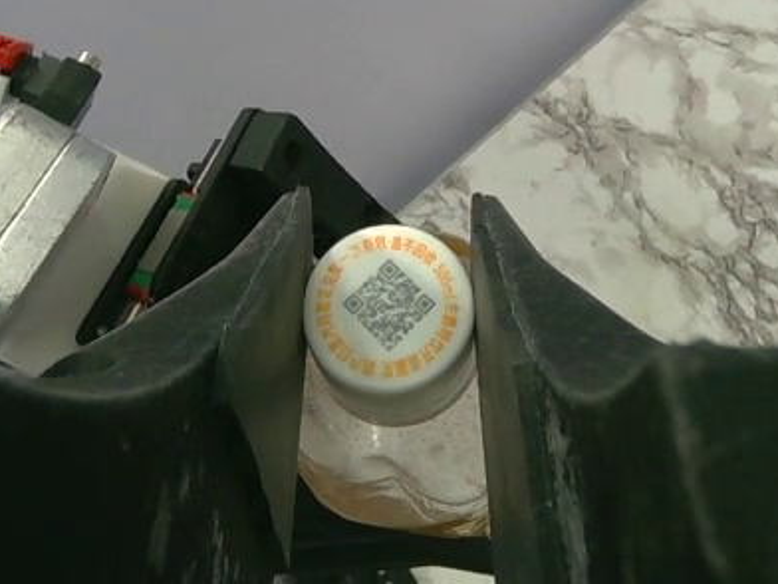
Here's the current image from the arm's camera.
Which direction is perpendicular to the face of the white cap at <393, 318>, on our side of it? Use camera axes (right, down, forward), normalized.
(-0.09, -0.34, -0.94)
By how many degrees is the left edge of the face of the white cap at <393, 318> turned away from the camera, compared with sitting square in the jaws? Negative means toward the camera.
1
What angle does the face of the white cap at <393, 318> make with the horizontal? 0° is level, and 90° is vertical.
25°
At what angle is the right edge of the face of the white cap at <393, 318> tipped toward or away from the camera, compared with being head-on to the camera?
5° toward the camera
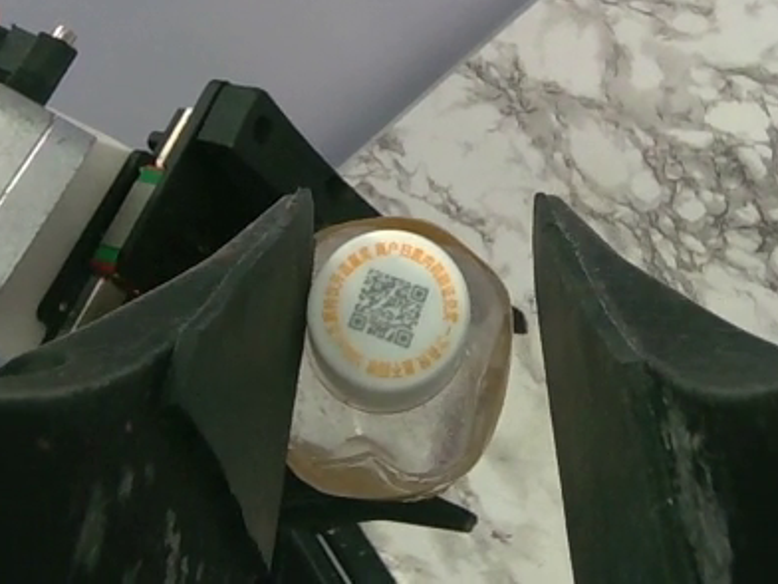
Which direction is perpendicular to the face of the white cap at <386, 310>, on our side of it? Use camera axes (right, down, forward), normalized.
(-0.05, -0.11, -0.99)
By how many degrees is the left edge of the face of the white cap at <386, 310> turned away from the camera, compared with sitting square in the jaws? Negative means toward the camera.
-3
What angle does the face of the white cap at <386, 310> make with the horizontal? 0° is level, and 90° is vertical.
28°
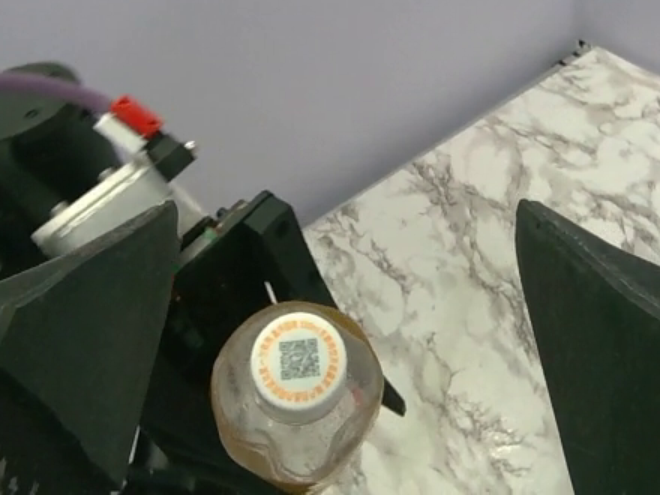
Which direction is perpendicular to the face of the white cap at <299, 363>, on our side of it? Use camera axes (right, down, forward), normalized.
(0.01, -0.35, -0.94)
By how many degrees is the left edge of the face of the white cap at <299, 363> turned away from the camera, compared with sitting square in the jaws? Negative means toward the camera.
-5
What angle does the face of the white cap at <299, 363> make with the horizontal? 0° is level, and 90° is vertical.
26°
